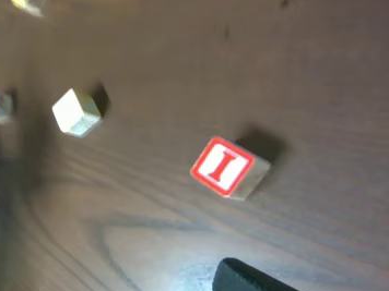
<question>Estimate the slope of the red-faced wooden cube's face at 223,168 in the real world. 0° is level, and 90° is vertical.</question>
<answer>1°.</answer>
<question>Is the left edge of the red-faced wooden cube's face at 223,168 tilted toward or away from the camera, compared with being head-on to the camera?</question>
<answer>Away from the camera.</answer>
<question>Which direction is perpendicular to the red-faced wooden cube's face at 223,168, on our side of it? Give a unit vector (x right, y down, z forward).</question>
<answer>x=-0.41, y=-0.16, z=-0.90</answer>
